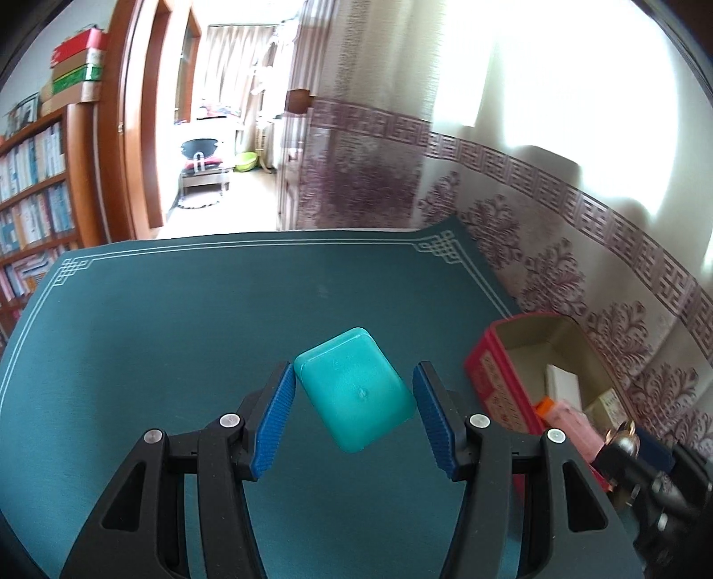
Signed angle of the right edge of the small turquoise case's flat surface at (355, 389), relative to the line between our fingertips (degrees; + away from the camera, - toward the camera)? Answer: 6
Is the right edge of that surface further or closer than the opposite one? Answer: Further.
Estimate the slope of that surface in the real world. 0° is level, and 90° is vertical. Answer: 21°.
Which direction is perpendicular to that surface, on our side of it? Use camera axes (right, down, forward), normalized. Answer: [0.14, -0.48, -0.87]
